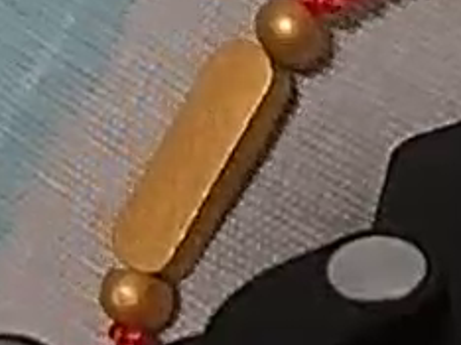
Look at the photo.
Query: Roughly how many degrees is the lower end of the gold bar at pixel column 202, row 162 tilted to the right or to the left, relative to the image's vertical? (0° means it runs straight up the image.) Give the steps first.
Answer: Ends: lower column 136, row 274; upper column 269, row 50
Result: 31 deg to the left
